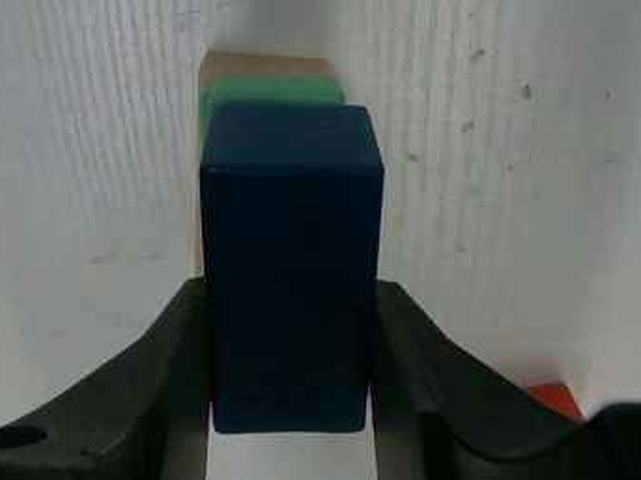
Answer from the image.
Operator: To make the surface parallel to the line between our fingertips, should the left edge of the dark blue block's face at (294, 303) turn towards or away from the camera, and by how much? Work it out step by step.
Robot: Normal (right, down, forward): x=0.03, y=0.48, z=-0.88
Line between the fingertips: x=1.00, y=0.00, z=0.02
Result: Turn it 1° away from the camera.
